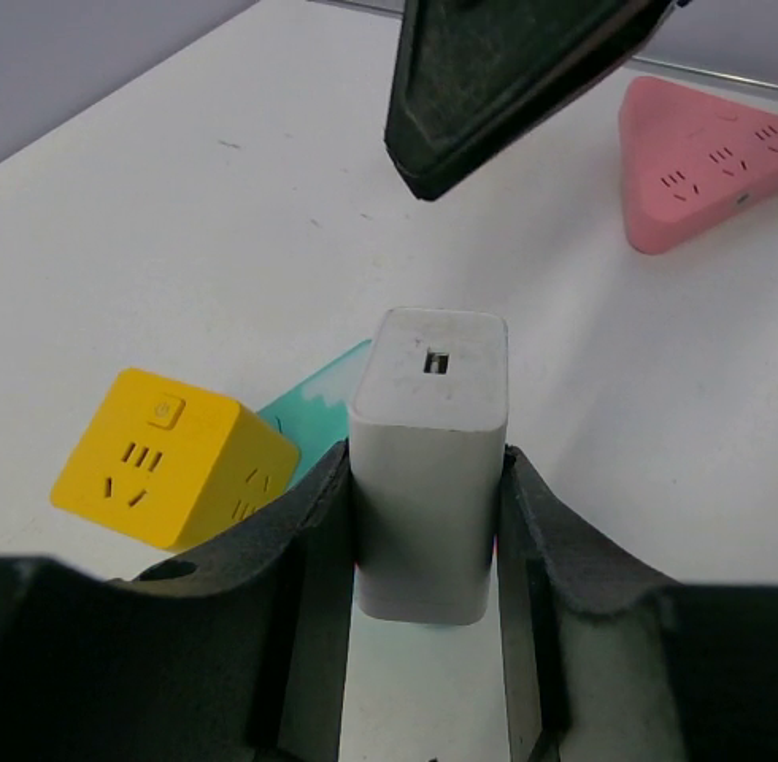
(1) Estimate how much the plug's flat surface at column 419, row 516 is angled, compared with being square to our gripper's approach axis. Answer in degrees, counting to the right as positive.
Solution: -3
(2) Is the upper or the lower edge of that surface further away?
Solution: the lower edge
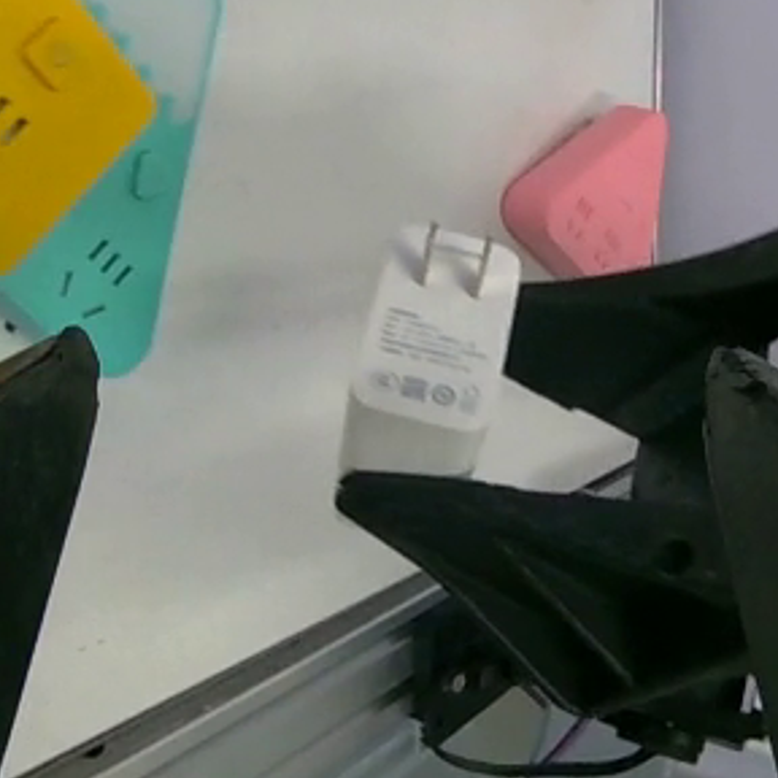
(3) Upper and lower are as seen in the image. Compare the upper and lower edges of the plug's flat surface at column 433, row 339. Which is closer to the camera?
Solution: the lower edge
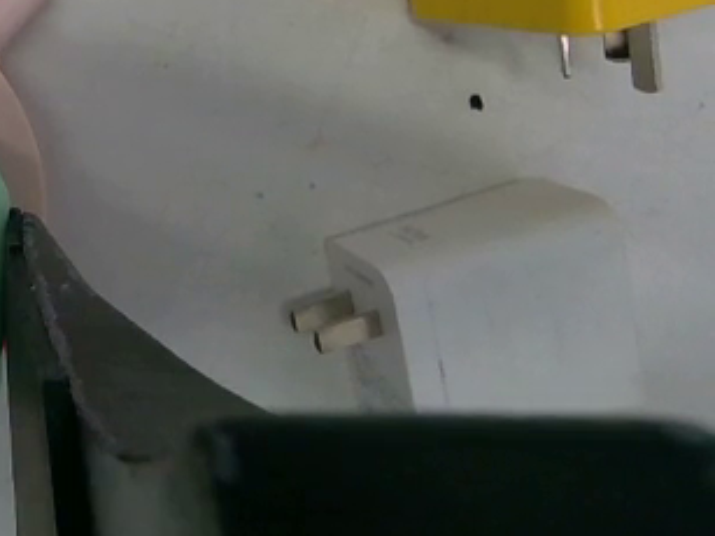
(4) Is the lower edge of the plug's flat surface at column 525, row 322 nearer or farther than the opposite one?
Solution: farther
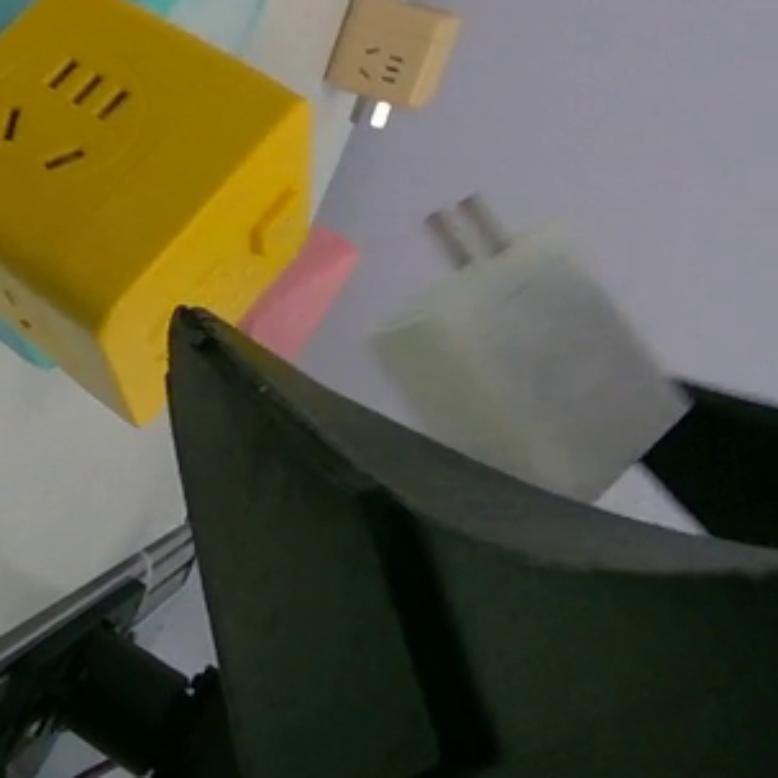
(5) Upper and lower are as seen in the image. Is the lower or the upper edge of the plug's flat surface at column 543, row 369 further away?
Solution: the upper edge
